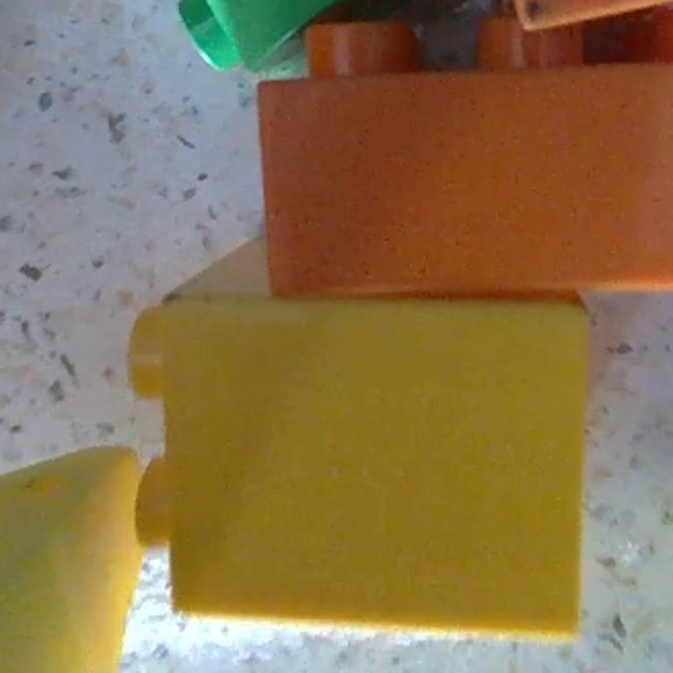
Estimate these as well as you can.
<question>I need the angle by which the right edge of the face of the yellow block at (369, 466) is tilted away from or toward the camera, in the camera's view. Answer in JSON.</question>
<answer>{"direction": "toward", "degrees": 8}</answer>
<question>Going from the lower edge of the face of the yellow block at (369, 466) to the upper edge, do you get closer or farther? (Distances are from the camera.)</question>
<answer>Closer</answer>
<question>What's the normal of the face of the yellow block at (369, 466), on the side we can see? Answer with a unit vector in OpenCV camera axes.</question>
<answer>x=-0.16, y=0.29, z=-0.94</answer>
